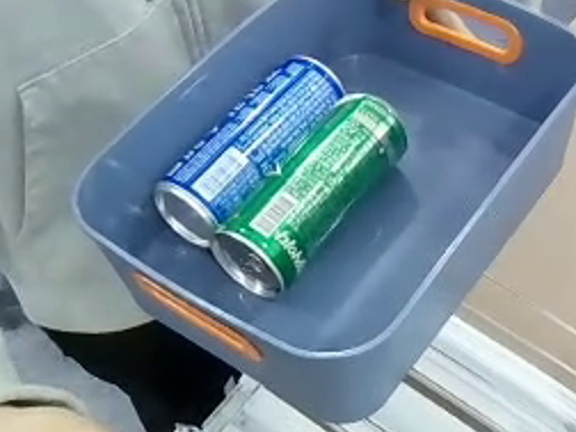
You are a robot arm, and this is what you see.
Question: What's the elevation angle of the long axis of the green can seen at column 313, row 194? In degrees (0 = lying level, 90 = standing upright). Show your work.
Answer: Ends: upper column 392, row 108; lower column 235, row 281
Axis, lower to upper (right, down, forward): [0.59, -0.66, 0.47]
Up: [-0.11, -0.62, -0.78]
Result: 1 deg.

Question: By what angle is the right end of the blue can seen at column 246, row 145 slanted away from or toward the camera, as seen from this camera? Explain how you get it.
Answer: Ends: right column 327, row 69; left column 168, row 224
Axis, left to right (right, down, forward): [0.61, -0.66, 0.44]
Result: Away from the camera by 28 deg.

